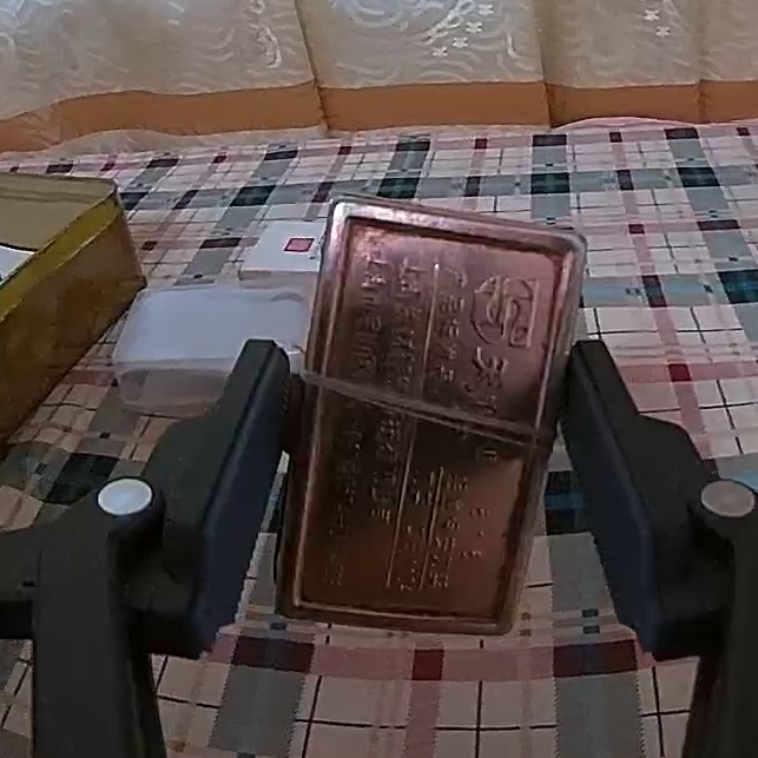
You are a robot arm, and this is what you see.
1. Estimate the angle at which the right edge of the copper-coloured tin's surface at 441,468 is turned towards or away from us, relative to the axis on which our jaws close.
away by 2°
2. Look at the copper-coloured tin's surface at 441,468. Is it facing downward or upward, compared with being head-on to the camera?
down
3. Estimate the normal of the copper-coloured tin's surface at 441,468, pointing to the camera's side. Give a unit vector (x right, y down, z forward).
x=-0.02, y=0.15, z=-0.99
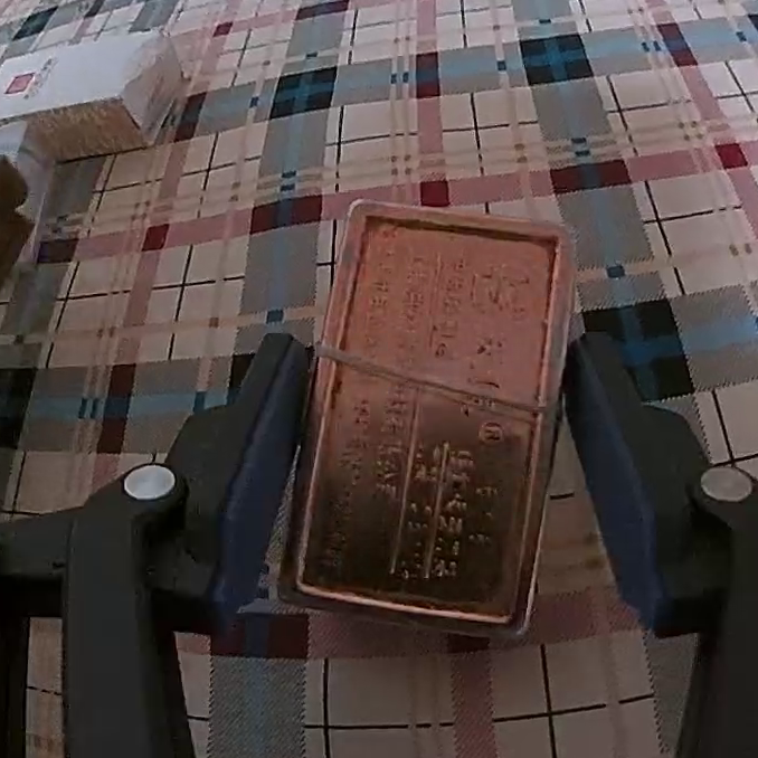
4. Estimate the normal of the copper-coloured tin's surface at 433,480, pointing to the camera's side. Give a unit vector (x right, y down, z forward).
x=-0.06, y=-0.15, z=-0.99
